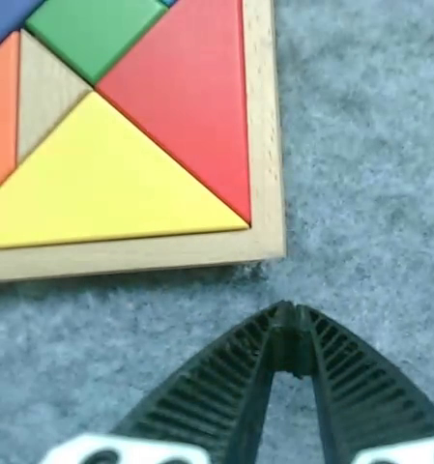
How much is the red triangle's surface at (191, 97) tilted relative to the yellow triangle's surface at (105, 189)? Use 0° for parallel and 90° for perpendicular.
0°
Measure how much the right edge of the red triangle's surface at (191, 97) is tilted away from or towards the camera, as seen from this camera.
19° towards
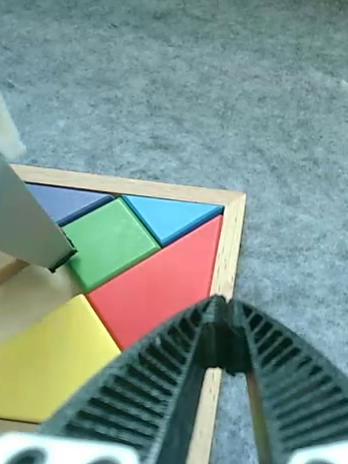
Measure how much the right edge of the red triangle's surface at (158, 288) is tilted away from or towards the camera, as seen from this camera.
6° towards
